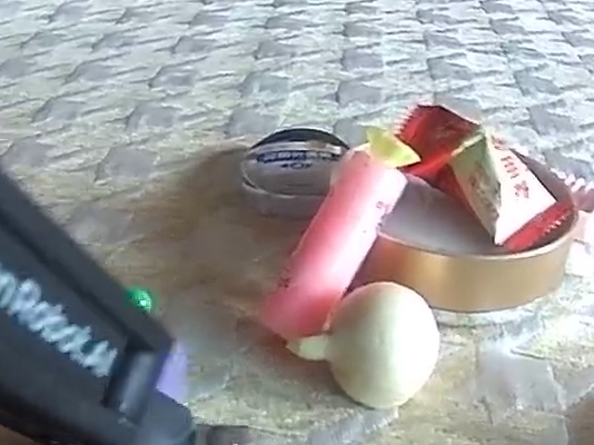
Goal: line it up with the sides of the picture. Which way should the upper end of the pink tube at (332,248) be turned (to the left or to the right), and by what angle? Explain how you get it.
Ends: upper (381,158); lower (282,339)
Result: Turn it to the left by 29 degrees
